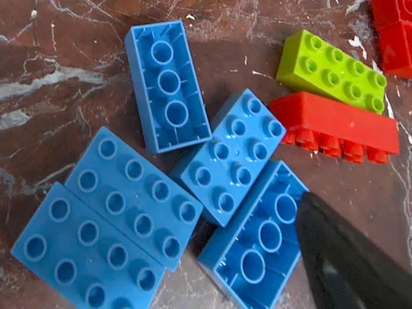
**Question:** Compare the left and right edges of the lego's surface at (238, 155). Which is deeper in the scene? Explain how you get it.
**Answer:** Normal (right, down, forward): x=0.42, y=-0.06, z=-0.91
Result: Right.

